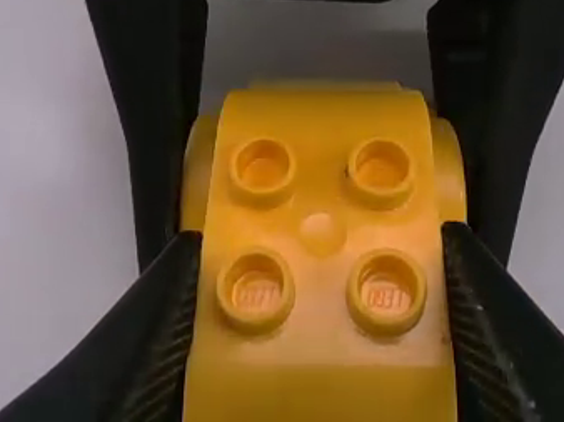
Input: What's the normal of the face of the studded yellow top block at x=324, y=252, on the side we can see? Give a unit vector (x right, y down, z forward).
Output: [-0.03, -0.41, -0.91]
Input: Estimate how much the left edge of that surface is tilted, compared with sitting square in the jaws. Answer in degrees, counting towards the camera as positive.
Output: 1
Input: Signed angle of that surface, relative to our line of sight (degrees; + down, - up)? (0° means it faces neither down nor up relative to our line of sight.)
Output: -21
